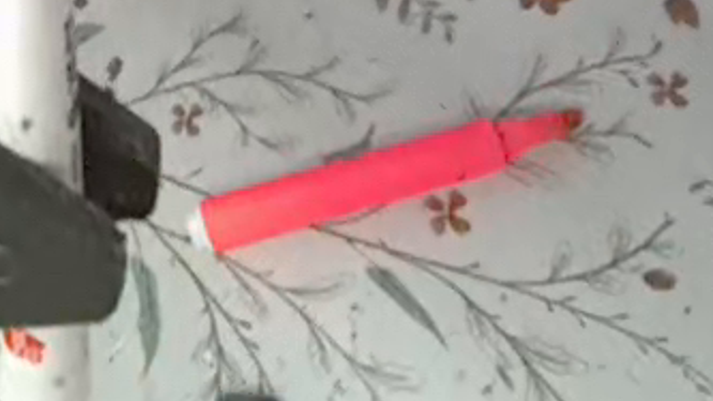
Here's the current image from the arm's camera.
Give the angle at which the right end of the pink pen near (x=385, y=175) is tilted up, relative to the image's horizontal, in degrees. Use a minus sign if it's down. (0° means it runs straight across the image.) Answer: 17
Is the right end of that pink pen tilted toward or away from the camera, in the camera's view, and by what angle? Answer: Away by 2°
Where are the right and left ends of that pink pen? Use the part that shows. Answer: (x=583, y=116) and (x=198, y=231)
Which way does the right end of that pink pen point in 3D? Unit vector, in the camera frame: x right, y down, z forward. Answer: x=0.95, y=-0.31, z=0.01
